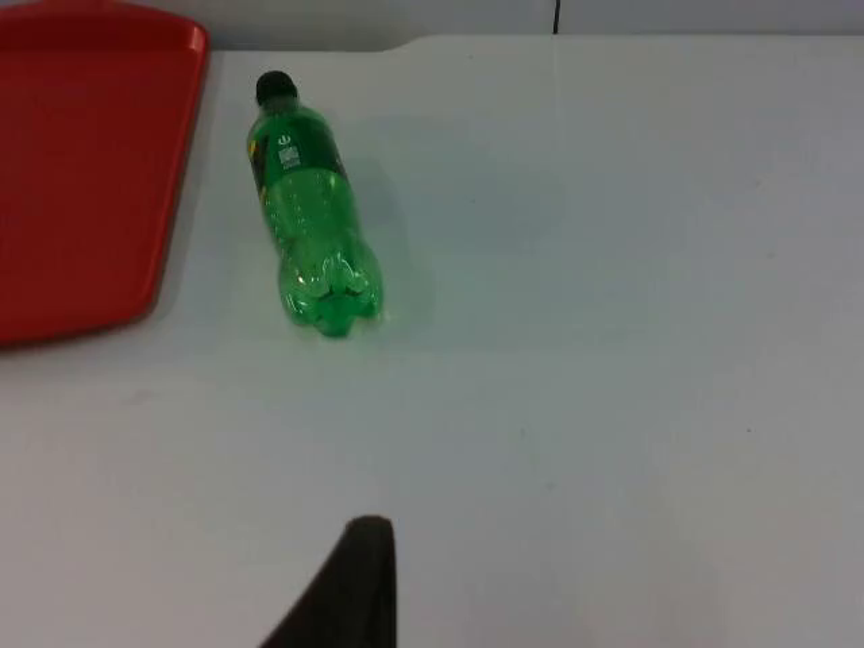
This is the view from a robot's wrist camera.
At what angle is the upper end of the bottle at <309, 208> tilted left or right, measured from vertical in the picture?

17 degrees left.

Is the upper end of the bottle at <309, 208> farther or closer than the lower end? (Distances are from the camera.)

Farther.

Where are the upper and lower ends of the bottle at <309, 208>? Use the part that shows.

<267, 72> and <347, 334>

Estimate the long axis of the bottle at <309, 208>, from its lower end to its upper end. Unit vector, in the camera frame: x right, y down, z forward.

x=-0.30, y=-0.80, z=0.52

